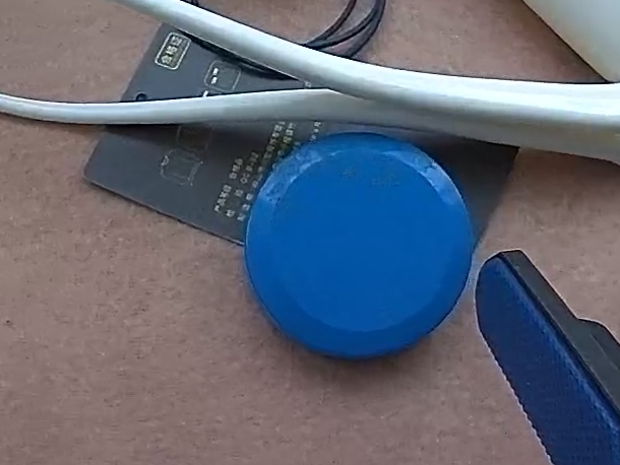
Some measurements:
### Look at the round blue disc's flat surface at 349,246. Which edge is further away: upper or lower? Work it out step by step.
Normal (right, down, forward): (0.05, -0.20, -0.98)
Result: upper

